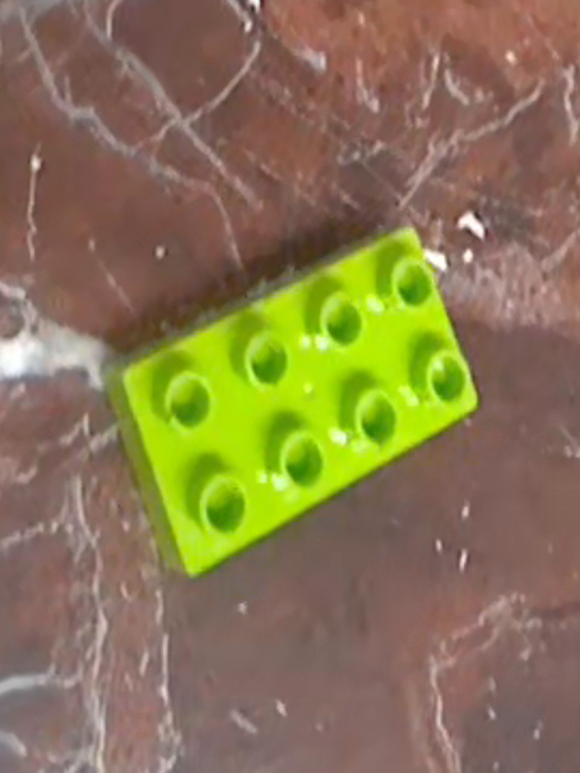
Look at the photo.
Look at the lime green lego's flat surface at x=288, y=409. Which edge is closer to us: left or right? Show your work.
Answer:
Normal (right, down, forward): x=0.48, y=-0.01, z=-0.88
Result: Left.
